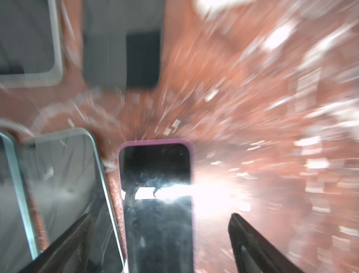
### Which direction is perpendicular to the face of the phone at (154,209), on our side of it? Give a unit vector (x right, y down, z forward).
(0.14, 0.12, -0.98)

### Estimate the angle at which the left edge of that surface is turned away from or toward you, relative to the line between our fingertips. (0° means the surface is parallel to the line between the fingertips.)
toward by 1°

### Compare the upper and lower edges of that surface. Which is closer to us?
upper

